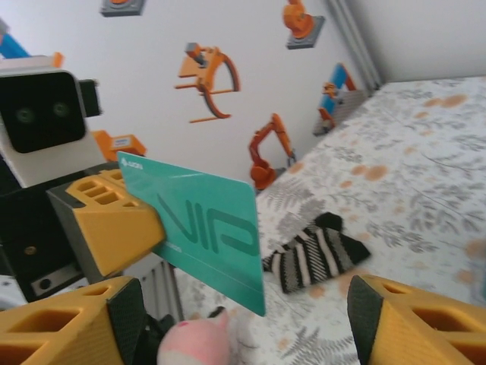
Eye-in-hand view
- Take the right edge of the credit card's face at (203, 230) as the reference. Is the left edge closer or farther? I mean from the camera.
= farther
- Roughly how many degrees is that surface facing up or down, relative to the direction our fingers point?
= 0°
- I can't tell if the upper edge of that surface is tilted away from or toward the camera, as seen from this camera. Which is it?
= toward
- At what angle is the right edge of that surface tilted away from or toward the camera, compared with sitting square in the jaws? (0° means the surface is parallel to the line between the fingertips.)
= 40° toward
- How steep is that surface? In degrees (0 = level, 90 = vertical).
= 67°
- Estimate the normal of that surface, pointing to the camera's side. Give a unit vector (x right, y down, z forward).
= (-0.65, 0.34, -0.68)
